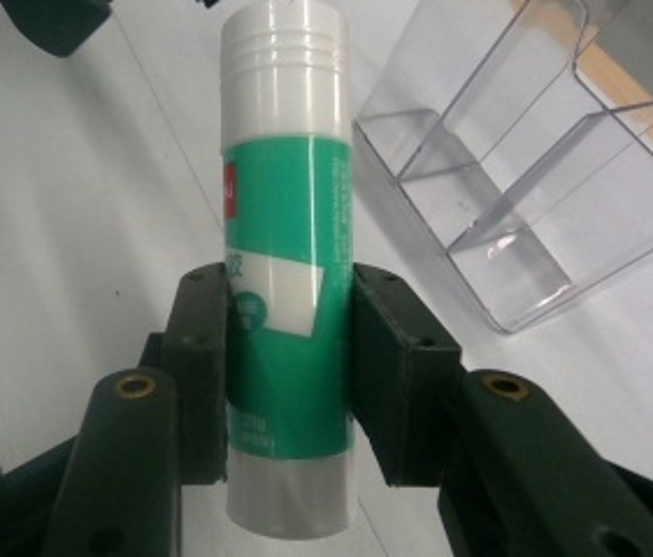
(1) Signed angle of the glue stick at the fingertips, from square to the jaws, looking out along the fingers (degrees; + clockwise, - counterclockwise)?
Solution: -3
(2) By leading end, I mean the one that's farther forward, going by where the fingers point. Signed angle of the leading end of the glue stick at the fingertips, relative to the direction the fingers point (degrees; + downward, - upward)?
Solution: -70
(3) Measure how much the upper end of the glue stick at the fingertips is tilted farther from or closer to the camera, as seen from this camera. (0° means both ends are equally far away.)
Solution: farther from the camera by 3°
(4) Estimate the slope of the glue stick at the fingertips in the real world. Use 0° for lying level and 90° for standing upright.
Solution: 27°
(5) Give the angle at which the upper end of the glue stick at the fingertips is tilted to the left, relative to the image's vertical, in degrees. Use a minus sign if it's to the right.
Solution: 3
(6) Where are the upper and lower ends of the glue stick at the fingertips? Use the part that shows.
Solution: 276,0 and 300,536
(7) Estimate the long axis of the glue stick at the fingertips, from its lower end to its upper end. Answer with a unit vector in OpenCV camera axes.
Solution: x=-0.05, y=-1.00, z=0.03
